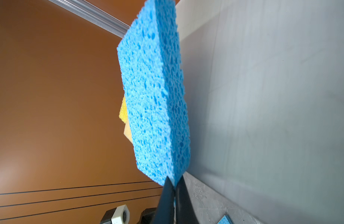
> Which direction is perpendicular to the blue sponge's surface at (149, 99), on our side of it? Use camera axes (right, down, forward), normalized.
[-0.73, 0.20, -0.66]
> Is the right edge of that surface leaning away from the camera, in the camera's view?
Nope
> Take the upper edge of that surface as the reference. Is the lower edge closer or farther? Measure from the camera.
Farther
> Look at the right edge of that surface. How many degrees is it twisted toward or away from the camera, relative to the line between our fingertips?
Toward by 46 deg
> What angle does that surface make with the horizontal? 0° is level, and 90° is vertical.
25 deg
